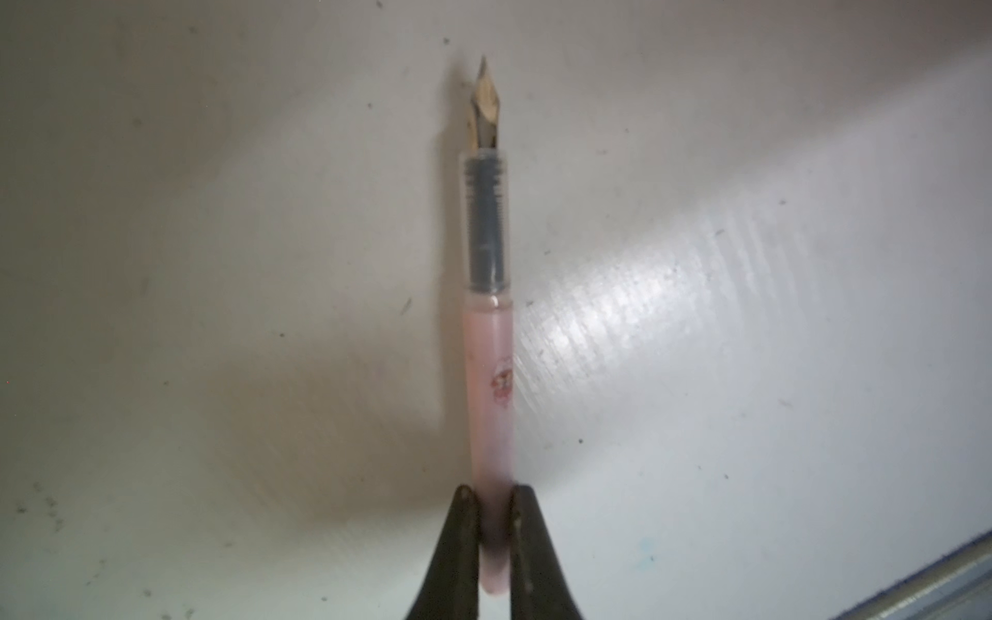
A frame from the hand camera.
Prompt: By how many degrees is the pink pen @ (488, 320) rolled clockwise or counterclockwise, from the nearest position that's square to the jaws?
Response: 1 deg CCW.

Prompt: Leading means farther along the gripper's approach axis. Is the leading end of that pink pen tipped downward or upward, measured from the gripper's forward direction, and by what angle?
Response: 75 deg up.

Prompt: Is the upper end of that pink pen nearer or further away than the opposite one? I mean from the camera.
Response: Nearer.

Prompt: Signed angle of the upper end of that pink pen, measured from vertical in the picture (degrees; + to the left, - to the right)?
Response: 2

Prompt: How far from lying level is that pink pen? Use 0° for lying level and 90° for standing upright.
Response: 4 deg.

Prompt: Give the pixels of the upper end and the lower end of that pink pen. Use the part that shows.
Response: (481, 58) and (496, 593)

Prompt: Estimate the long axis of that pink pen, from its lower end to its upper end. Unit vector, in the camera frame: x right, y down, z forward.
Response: x=-0.03, y=-0.98, z=-0.21

